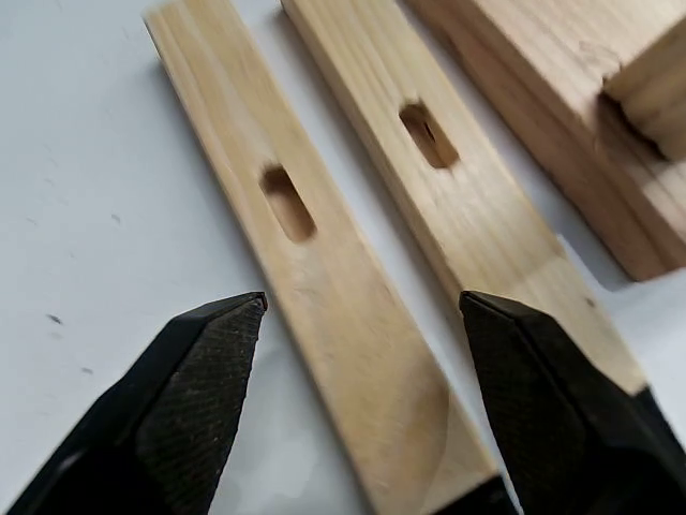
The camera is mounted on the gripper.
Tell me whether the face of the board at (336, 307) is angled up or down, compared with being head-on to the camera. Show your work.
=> Normal (right, down, forward): x=-0.04, y=-0.32, z=-0.95
Result: Up.
